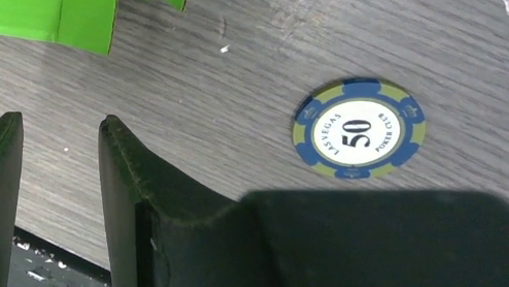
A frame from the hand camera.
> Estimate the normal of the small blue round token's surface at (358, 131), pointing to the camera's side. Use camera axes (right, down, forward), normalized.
[0.08, 0.57, -0.82]
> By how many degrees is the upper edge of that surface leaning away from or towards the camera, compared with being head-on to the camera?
towards the camera by 34°
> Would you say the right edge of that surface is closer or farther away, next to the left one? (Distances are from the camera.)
farther away
